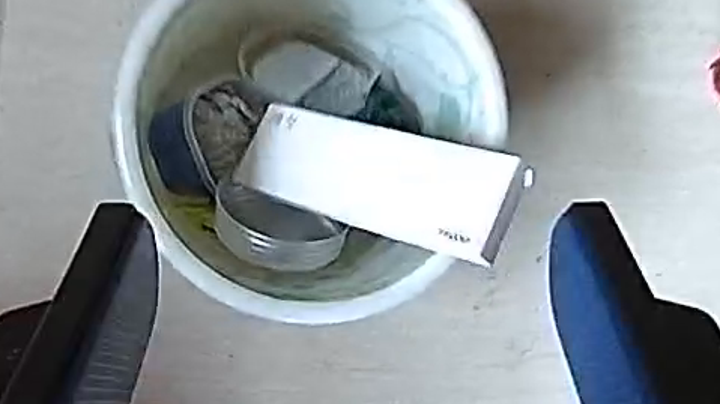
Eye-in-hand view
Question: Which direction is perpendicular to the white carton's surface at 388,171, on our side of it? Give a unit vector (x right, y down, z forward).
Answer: x=-0.54, y=-0.14, z=-0.83

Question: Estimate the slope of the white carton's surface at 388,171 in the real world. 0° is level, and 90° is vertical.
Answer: 48°.

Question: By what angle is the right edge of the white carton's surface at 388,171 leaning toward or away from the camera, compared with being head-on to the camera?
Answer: 31° toward the camera.

